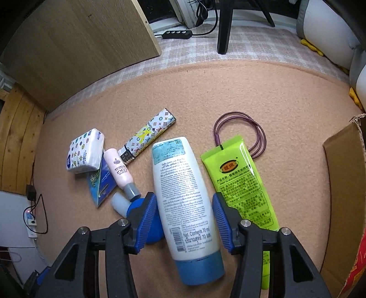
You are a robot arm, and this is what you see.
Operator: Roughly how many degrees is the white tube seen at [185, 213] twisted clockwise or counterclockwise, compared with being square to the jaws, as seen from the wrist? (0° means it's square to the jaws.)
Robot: 16° CCW
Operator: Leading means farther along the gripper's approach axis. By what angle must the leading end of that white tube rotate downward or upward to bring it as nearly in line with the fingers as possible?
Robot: turn it 55° down
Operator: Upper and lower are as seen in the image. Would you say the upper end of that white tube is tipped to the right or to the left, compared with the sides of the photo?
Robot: left
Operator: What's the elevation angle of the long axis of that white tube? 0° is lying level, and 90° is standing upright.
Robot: 3°
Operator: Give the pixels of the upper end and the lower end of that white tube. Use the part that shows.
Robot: [169, 139] and [203, 284]
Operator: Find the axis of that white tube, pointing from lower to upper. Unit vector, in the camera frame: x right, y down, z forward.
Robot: x=-0.22, y=-0.89, z=0.41
